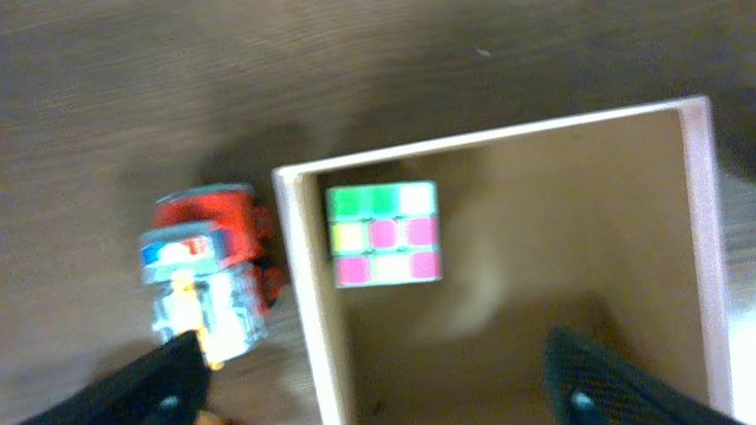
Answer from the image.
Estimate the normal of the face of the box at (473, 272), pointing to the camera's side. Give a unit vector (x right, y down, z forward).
[-0.03, 0.08, -1.00]

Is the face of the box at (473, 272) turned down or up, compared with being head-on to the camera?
down

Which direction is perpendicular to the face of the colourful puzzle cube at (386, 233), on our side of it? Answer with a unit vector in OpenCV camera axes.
[0.00, 0.08, -1.00]

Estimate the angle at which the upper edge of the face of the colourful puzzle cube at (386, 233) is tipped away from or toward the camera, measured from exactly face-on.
toward by 8 degrees

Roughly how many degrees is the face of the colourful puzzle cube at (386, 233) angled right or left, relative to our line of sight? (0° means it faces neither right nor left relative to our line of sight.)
right by 1 degree

